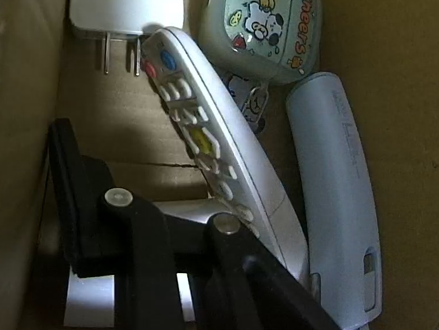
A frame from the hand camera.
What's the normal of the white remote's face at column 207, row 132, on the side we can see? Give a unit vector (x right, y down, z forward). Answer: [-0.75, 0.52, -0.41]
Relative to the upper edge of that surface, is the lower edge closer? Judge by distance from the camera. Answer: Nope.
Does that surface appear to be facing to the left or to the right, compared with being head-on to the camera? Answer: To the left.
